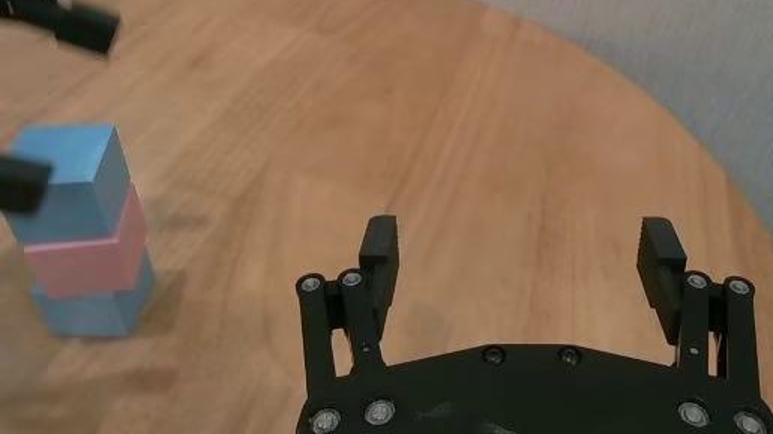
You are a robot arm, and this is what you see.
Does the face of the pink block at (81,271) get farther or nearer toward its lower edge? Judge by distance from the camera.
farther
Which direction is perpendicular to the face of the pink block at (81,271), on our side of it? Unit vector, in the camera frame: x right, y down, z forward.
(0.14, 0.73, -0.68)
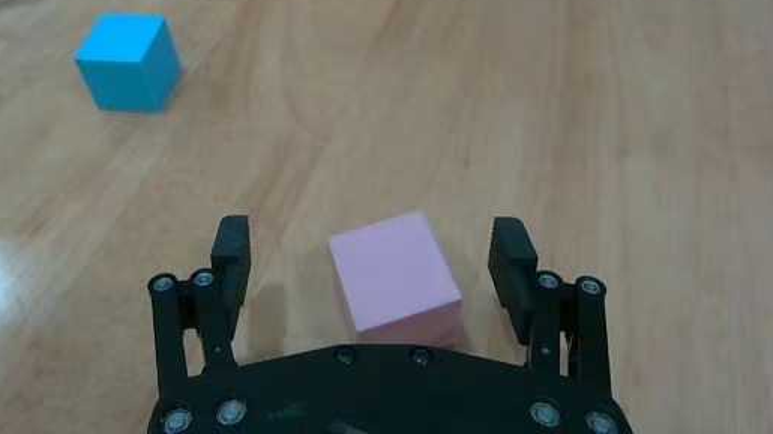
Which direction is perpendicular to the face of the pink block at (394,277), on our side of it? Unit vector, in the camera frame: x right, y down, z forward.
(-0.02, -0.55, -0.83)
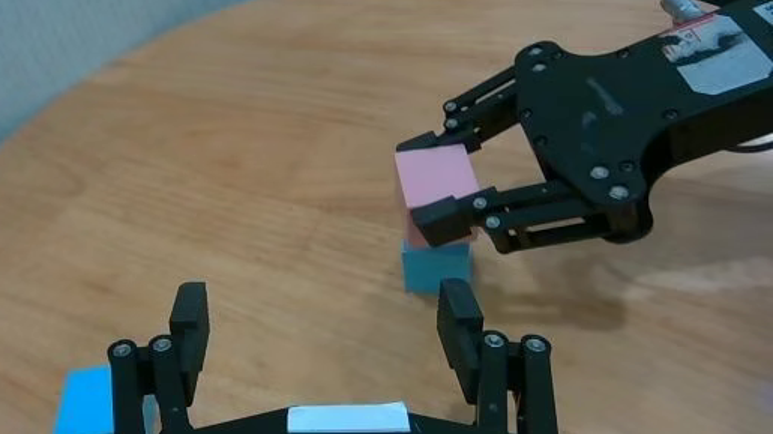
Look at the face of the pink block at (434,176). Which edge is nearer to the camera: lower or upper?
lower
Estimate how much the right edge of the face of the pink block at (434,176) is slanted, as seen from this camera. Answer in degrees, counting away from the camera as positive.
-7
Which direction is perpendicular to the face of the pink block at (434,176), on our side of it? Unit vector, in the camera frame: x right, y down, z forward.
(-0.14, -0.58, -0.80)
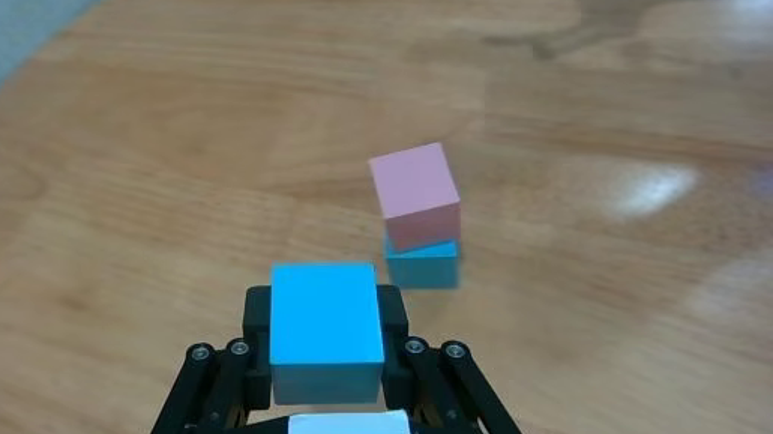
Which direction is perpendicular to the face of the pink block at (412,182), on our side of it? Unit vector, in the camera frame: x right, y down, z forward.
(-0.12, -0.51, -0.85)
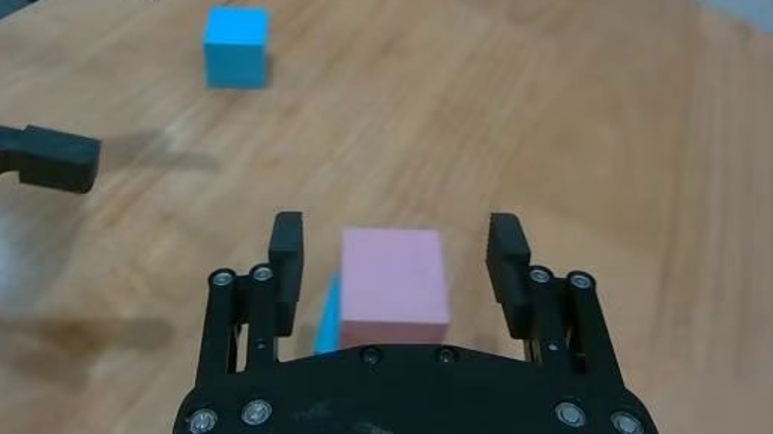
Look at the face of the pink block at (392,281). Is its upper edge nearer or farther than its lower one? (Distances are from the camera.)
farther
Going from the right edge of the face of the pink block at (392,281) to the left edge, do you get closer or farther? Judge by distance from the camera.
closer
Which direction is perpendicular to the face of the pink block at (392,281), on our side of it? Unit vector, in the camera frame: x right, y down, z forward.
(0.11, -0.58, -0.80)
